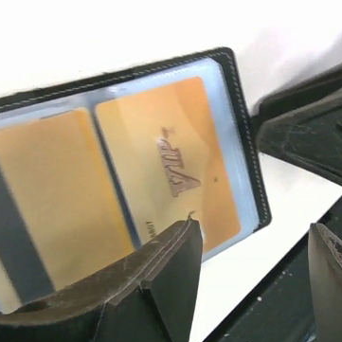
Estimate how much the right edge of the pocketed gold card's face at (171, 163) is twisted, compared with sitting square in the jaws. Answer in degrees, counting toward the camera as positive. -45
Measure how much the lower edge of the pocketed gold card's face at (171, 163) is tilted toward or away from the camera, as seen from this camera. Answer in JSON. {"direction": "away", "degrees": 2}
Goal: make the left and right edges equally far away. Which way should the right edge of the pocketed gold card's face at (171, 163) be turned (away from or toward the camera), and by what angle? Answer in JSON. {"turn": "toward", "degrees": 31}
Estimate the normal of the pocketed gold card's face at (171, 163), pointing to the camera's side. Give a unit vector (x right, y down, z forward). (0.51, 0.04, -0.86)
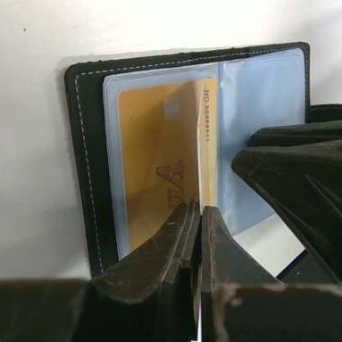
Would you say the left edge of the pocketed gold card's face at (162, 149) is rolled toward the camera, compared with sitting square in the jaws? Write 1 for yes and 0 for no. 1
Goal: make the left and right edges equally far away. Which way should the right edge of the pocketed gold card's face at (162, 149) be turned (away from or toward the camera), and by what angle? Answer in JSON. {"turn": "toward", "degrees": 36}
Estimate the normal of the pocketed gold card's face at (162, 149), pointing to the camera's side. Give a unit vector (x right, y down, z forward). (0.60, 0.24, -0.77)
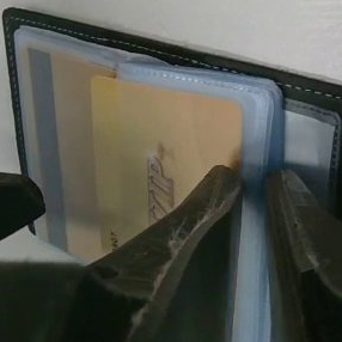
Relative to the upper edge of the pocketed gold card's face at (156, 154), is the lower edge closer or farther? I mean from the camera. farther
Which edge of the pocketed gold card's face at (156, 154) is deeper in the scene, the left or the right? left
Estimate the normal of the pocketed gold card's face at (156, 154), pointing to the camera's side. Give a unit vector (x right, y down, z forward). (-0.67, 0.32, -0.66)
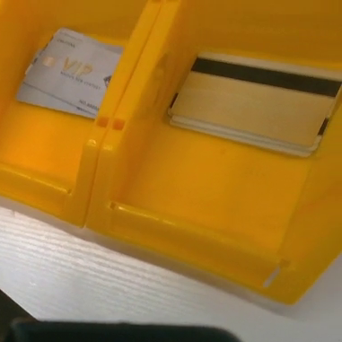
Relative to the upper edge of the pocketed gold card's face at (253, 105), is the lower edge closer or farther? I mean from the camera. closer
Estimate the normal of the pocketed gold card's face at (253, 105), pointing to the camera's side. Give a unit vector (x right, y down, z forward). (0.05, -0.34, -0.94)
